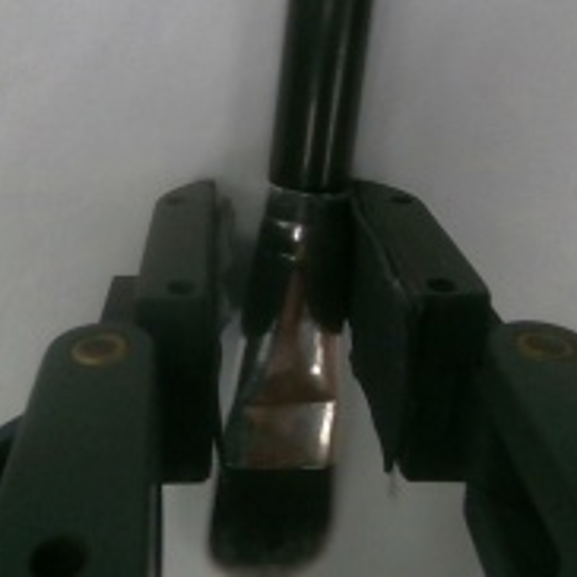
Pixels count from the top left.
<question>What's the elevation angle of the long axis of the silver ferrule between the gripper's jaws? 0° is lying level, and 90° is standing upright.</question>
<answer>1 degree</answer>
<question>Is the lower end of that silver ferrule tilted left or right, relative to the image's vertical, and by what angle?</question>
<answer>left by 6 degrees</answer>
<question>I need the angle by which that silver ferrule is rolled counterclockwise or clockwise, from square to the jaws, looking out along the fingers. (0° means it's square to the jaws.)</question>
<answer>clockwise by 5 degrees</answer>
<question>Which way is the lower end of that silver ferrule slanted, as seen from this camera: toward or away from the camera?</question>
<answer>away from the camera</answer>
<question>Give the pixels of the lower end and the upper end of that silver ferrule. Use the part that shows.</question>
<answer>(x=275, y=476) and (x=307, y=190)</answer>
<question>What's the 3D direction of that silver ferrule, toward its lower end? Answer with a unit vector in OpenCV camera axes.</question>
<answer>x=-0.11, y=0.95, z=0.30</answer>
